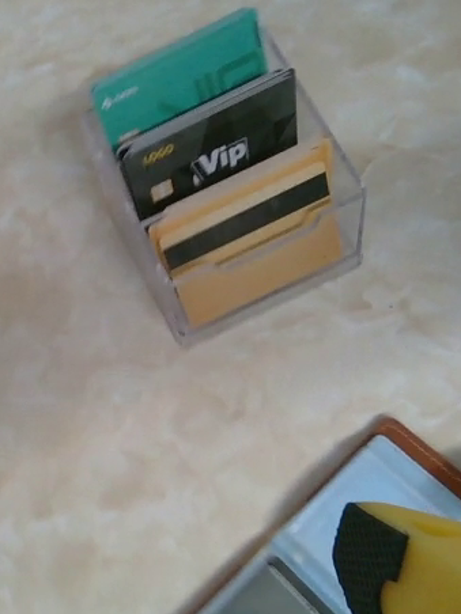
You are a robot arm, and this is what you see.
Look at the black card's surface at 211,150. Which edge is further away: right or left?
right
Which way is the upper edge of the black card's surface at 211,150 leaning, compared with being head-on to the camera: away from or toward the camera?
toward
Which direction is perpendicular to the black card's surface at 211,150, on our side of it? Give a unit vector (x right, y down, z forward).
x=0.47, y=0.63, z=-0.62
